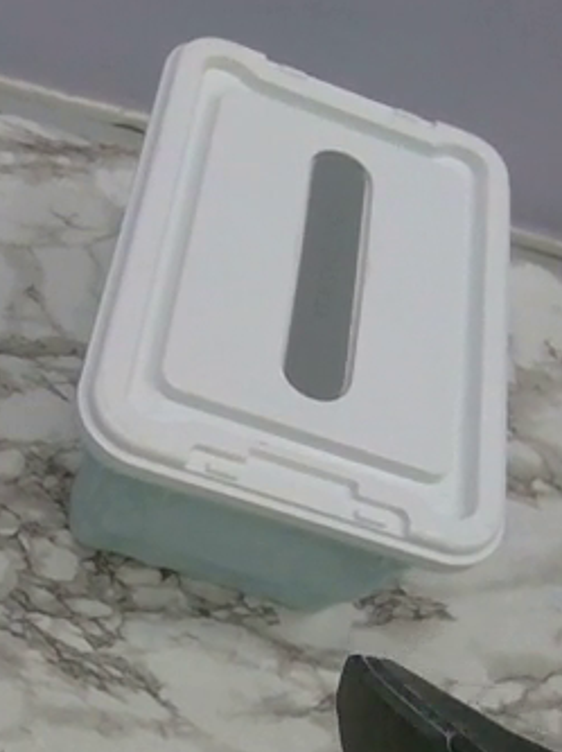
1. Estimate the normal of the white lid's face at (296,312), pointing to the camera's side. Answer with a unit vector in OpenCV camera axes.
x=0.39, y=-0.54, z=-0.75
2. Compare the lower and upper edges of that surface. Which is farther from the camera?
Upper
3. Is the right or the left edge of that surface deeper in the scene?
Right
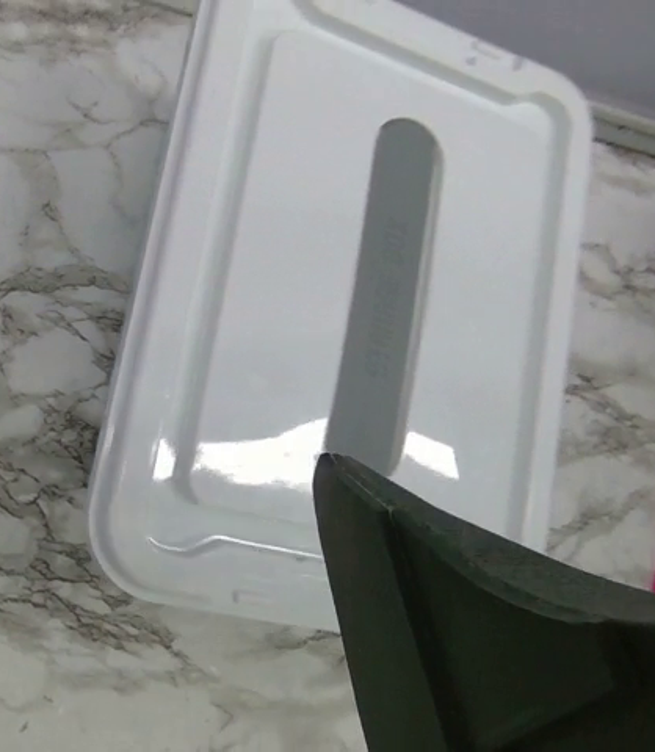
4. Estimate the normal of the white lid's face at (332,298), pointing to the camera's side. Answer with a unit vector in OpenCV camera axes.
x=0.50, y=-0.10, z=-0.86
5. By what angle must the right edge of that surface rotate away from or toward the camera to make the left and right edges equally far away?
Turn it 31 deg toward the camera
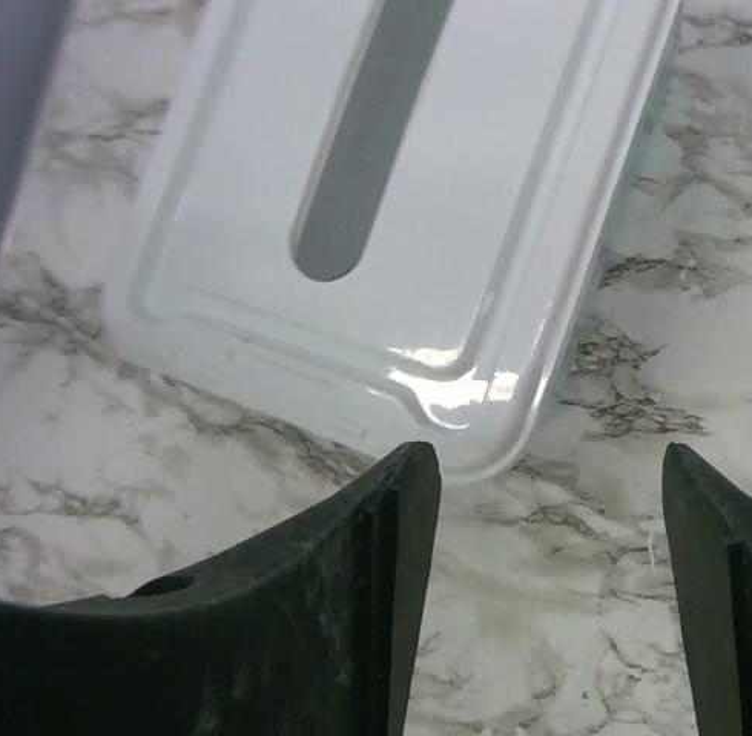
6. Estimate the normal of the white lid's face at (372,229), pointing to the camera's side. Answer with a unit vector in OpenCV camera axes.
x=-0.47, y=-0.09, z=-0.88
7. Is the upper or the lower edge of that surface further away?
Upper
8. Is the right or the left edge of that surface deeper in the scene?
Left
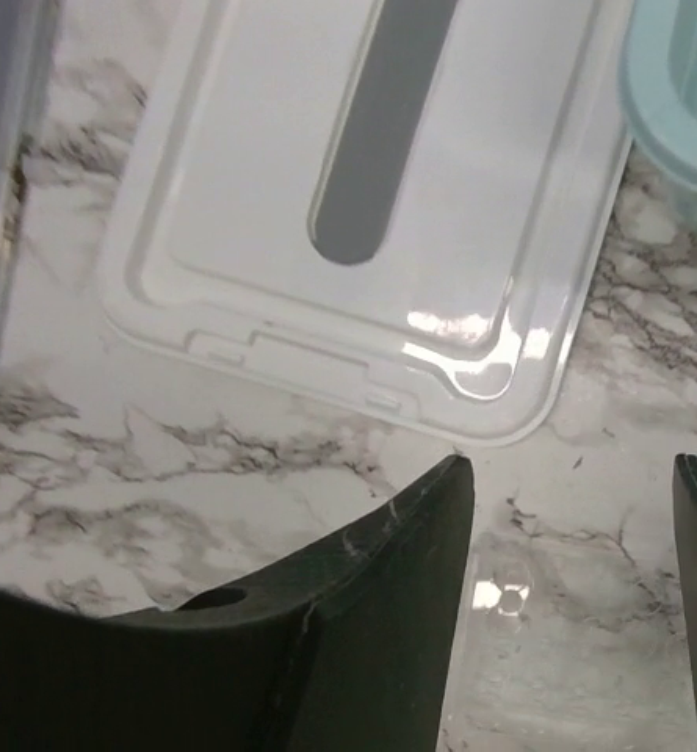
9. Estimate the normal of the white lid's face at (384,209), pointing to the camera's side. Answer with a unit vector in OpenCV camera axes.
x=-0.35, y=-0.04, z=-0.94
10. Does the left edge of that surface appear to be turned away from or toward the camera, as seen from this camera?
Away
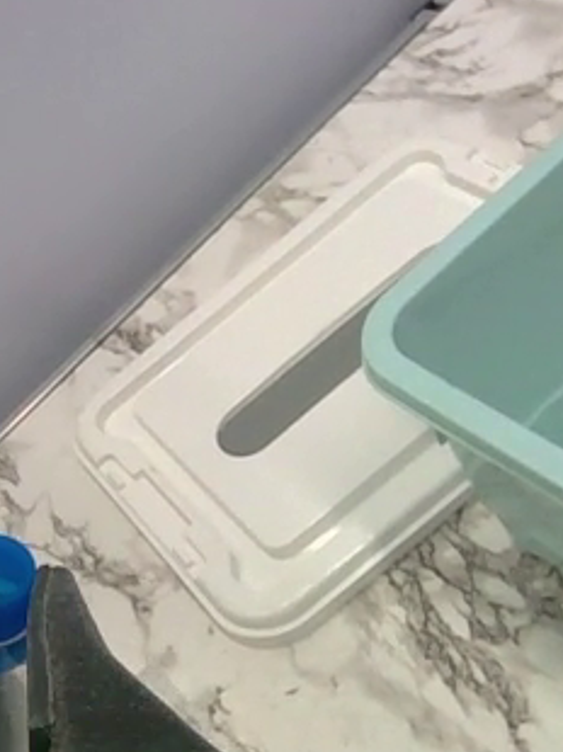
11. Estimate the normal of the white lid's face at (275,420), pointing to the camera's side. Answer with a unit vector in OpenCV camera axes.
x=-0.34, y=-0.63, z=-0.70
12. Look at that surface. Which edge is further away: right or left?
Left
